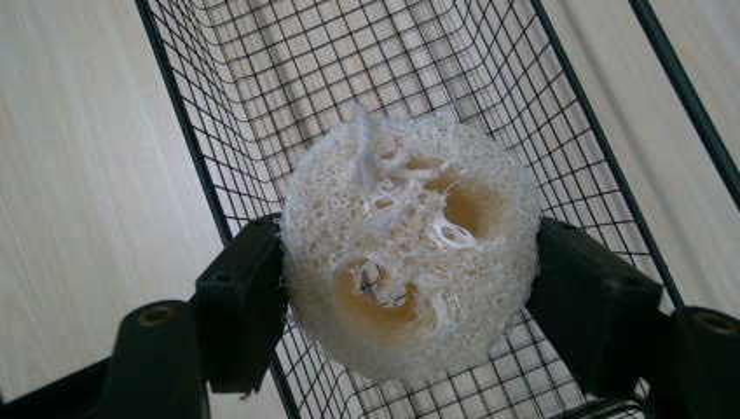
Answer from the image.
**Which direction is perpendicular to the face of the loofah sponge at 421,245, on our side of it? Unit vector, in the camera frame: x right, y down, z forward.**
x=0.09, y=0.08, z=-0.99

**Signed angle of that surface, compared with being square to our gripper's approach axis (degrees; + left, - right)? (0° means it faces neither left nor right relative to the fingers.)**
-5

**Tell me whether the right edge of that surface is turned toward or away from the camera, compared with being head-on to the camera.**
away from the camera

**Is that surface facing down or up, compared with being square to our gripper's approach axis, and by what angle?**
up by 13°

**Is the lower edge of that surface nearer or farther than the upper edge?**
farther

